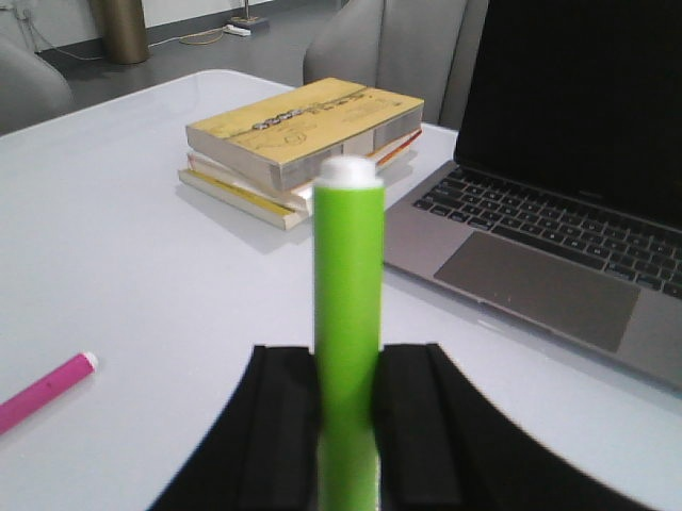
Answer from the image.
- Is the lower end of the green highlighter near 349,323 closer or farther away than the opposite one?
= farther away
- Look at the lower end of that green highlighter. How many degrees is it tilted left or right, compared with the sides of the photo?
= left by 1 degree
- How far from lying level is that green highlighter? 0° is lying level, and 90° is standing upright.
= 69 degrees
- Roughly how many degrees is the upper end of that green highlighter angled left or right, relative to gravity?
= right by 1 degree
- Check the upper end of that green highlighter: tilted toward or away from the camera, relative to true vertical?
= away from the camera
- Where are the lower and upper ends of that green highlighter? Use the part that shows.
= 344,510 and 353,157
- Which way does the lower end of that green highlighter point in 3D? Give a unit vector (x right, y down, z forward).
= x=-0.02, y=0.96, z=0.29
